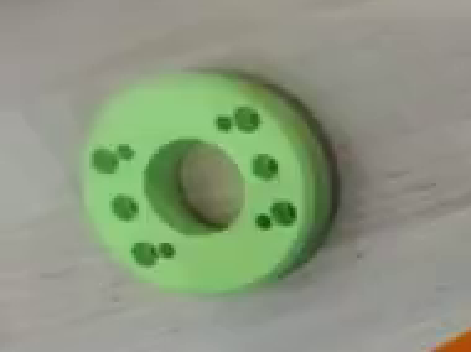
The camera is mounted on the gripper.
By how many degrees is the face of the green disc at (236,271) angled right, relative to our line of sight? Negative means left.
-30
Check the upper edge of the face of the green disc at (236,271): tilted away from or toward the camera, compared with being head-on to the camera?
Toward the camera.
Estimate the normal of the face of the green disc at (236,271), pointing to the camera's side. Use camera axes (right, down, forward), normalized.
[-0.49, 0.09, -0.87]
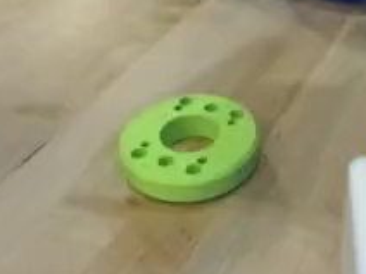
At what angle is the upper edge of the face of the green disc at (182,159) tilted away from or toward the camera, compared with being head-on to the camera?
Away from the camera by 47°.
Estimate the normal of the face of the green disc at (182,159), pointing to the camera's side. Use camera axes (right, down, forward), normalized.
[-0.11, -0.75, -0.66]
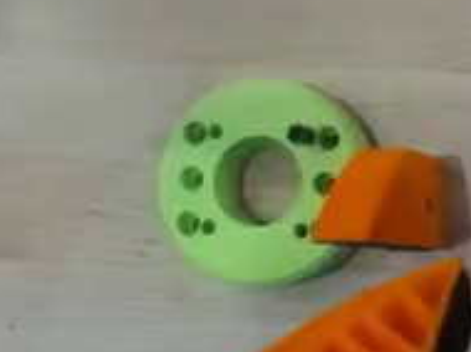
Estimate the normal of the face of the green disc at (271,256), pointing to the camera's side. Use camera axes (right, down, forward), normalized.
[-0.49, -0.11, -0.87]
